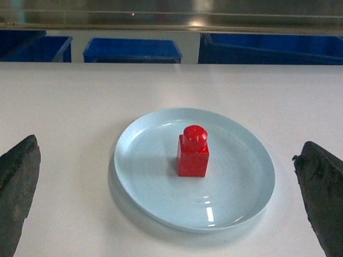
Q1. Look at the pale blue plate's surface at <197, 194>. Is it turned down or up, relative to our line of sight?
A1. Up

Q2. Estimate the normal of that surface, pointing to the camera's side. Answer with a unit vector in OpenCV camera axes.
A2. [0.05, -0.75, -0.66]

